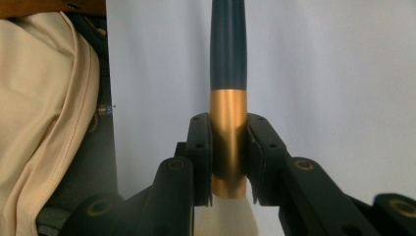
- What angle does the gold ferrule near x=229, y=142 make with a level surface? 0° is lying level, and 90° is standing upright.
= 13°
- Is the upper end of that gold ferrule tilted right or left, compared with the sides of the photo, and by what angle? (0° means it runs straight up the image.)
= 0°
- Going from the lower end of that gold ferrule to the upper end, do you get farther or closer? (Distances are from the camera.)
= closer
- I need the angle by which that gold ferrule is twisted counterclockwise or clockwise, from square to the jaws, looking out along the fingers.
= counterclockwise by 1°
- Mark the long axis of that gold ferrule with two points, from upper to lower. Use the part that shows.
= x=229, y=89 and x=229, y=198
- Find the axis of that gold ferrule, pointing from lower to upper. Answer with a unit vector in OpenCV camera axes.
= x=-0.02, y=-0.99, z=-0.11
